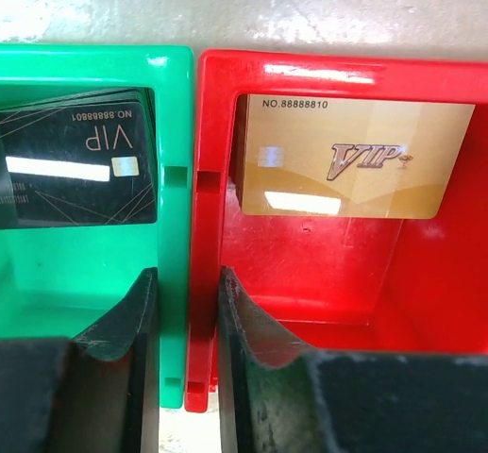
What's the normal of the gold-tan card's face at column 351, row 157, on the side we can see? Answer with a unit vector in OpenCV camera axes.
(0.07, 0.51, -0.86)
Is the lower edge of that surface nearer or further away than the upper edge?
Further away
